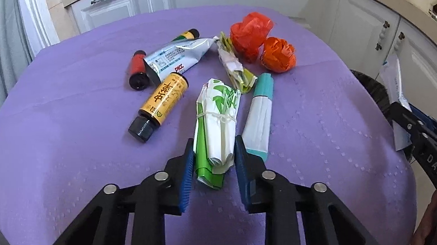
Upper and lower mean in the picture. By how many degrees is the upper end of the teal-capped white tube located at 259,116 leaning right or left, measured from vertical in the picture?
10° right
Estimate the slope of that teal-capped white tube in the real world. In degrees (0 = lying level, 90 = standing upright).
7°
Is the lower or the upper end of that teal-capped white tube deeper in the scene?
Upper
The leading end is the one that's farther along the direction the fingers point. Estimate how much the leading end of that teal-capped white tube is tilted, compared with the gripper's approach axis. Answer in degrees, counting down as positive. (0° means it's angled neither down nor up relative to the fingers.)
-40
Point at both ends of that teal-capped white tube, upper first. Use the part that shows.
266,73 and 251,159
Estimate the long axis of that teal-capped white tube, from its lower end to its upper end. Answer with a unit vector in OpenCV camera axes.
x=0.27, y=-0.85, z=0.45
